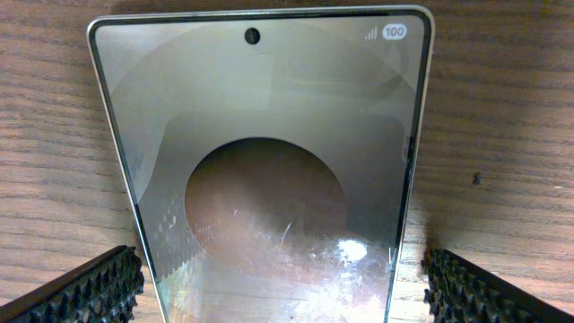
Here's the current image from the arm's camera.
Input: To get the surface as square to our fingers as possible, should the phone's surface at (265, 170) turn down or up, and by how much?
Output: Turn it 2 degrees down
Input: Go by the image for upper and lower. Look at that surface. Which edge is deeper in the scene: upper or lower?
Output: The lower edge
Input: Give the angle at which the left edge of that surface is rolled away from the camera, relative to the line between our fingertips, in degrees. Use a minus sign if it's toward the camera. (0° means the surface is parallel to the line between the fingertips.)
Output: 2
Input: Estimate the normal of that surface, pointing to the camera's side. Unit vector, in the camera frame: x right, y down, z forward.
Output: (-0.05, 0.40, -0.91)
